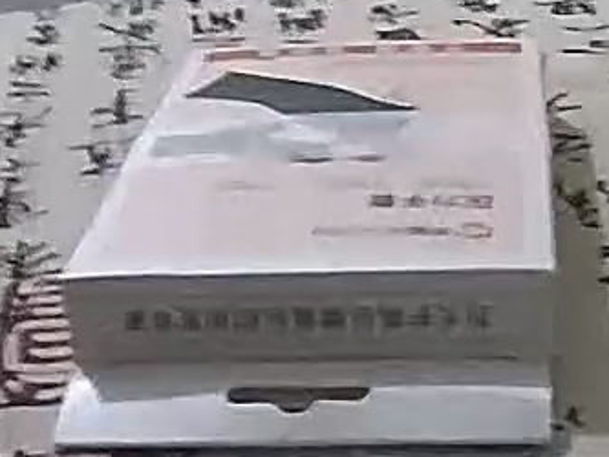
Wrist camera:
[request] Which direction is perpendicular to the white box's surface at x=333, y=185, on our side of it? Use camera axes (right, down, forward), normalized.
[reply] x=-0.08, y=-0.88, z=-0.47
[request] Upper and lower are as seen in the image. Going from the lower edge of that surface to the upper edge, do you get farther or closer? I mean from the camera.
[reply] Farther
